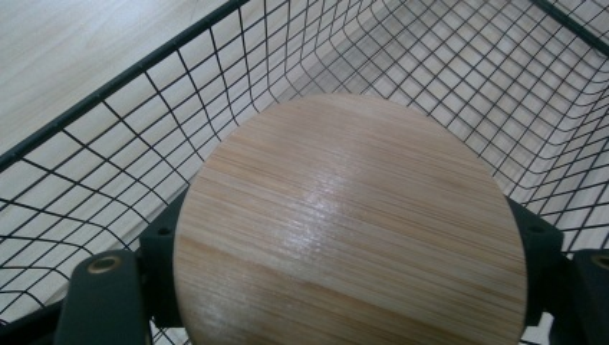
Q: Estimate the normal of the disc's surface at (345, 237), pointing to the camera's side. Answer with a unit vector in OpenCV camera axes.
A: [0.01, -0.38, -0.93]
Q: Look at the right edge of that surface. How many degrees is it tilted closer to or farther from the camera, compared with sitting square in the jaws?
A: 1° farther from the camera.
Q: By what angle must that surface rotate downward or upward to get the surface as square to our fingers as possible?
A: Turn it 40° downward.
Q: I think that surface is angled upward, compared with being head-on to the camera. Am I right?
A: Yes.
